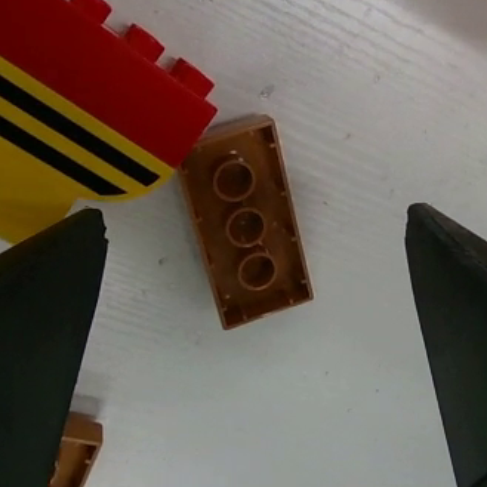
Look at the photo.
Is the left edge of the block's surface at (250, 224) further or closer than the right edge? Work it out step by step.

Normal (right, down, forward): (0.19, 0.41, -0.89)
Result: closer

